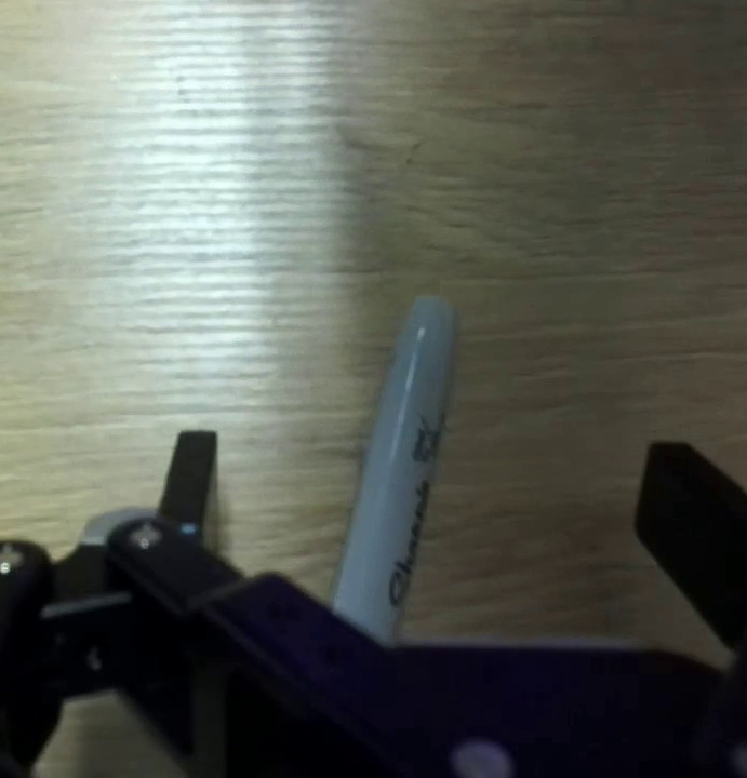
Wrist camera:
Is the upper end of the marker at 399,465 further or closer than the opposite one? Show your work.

Ends: upper 435,297; lower 362,637
Axis, lower to upper (right, down, forward): (0.21, -0.95, 0.25)
Result: Further.

